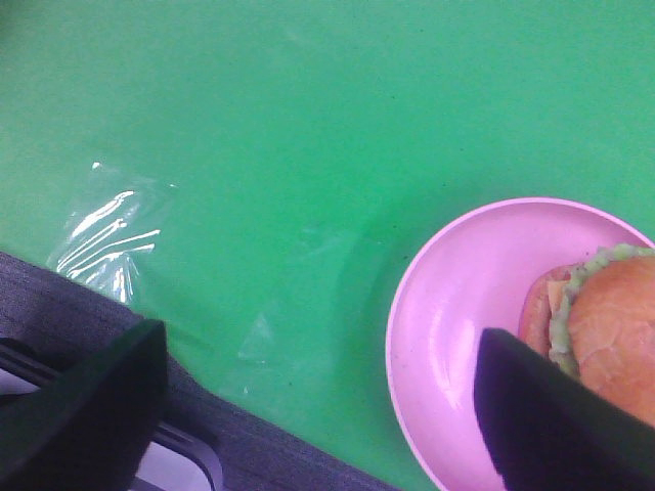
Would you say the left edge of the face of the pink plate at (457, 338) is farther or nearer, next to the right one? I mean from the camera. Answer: nearer
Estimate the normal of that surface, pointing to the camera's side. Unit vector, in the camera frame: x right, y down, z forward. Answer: (0.10, -0.15, -0.98)
